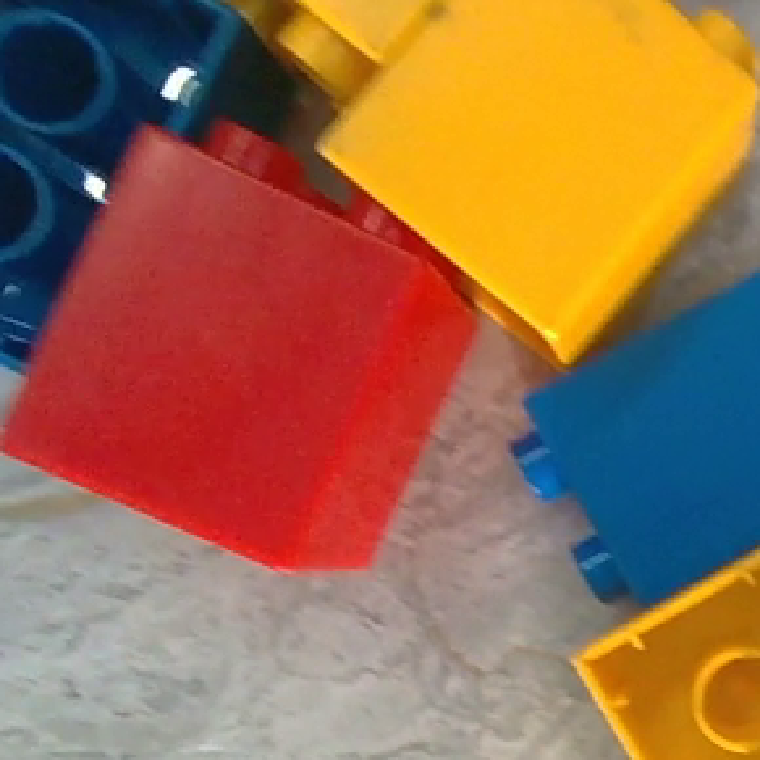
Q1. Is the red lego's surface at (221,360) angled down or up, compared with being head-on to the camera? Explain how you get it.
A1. Normal (right, down, forward): (-0.26, -0.14, -0.95)
Result: up

